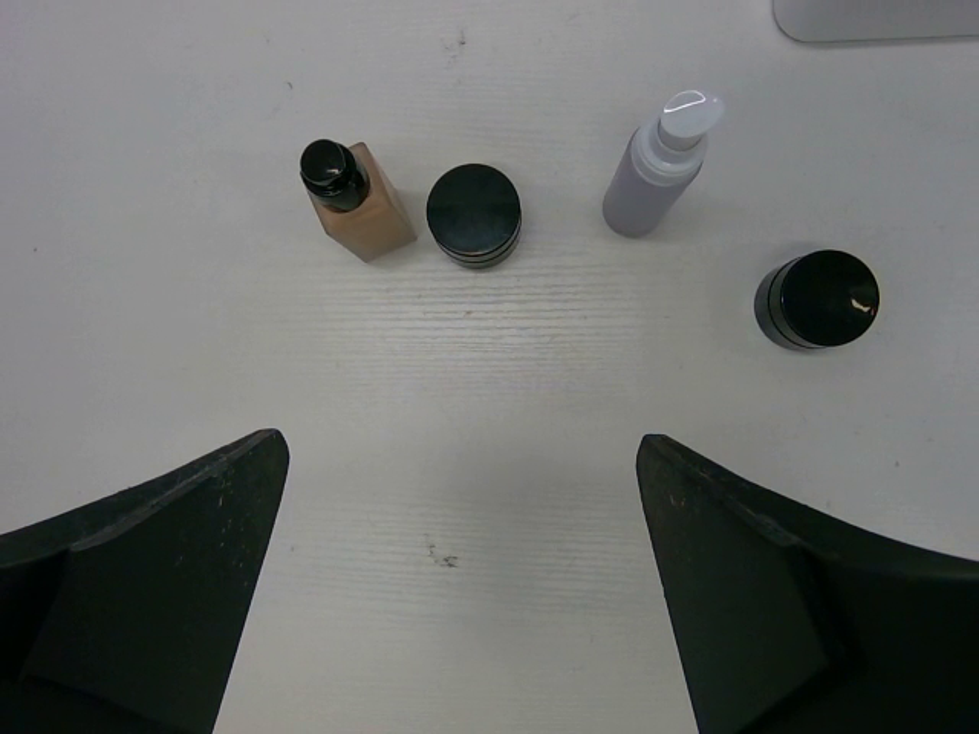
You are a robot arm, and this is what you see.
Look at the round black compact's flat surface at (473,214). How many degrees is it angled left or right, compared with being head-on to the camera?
5 degrees left
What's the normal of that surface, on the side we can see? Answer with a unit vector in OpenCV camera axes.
x=-0.06, y=-0.01, z=-1.00
